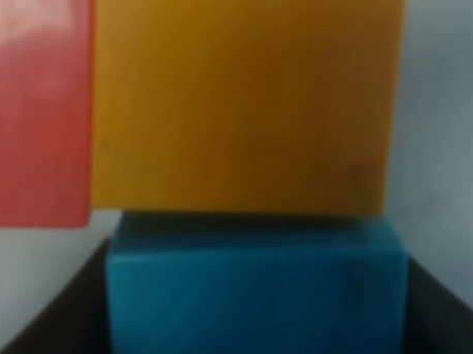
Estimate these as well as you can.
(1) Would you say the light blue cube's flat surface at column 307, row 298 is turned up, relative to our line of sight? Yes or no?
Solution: No.
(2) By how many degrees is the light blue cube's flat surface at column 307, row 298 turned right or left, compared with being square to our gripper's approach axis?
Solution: 4° right.
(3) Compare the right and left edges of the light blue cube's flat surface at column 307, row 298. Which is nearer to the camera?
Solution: Left.
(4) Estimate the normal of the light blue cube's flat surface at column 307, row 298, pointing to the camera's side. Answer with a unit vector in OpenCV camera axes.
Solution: x=0.14, y=0.24, z=-0.96
